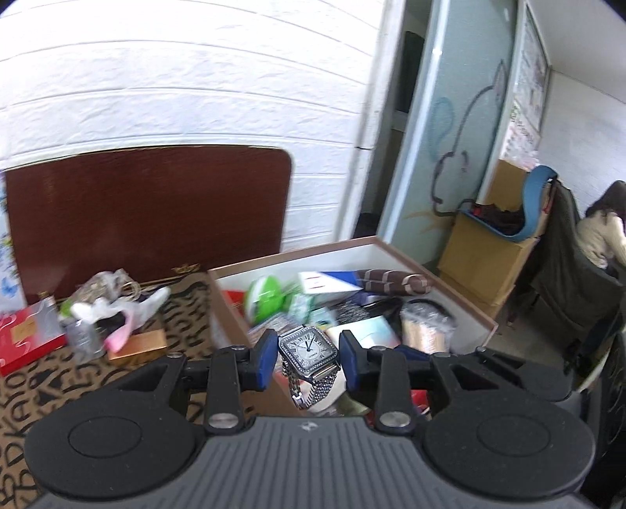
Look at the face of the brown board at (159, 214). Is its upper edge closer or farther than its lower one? Closer
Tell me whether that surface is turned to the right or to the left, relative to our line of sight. Right
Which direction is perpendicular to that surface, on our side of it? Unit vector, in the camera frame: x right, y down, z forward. [0.59, 0.46, -0.67]
